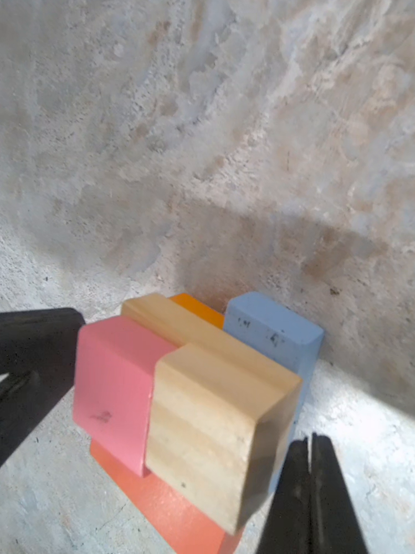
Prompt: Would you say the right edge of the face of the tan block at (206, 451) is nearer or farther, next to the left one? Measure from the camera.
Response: nearer

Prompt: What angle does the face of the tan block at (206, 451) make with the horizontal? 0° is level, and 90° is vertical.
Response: 3 degrees

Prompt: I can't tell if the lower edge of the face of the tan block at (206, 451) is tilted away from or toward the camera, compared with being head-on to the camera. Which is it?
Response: away from the camera

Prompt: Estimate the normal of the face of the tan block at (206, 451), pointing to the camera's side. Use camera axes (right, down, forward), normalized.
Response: [-0.66, 0.12, -0.74]

